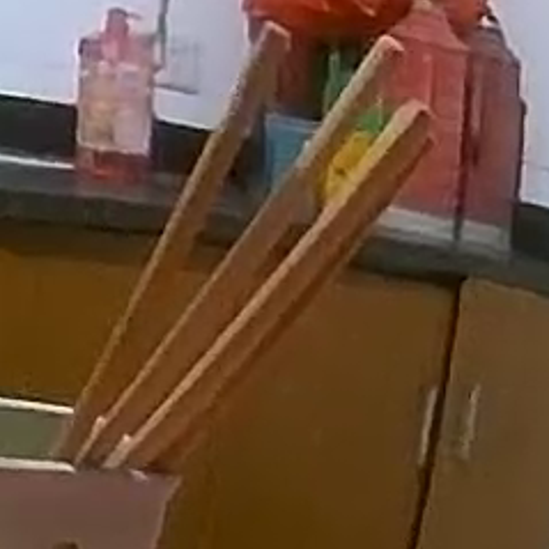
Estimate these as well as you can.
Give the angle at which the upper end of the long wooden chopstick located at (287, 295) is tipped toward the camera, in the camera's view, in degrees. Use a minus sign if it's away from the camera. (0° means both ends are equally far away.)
10
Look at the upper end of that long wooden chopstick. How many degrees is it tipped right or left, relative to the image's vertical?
39 deg right
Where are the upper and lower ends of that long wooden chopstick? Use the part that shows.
(429, 112) and (133, 474)
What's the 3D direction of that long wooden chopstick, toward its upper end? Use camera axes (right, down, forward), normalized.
x=0.66, y=-0.74, z=-0.16
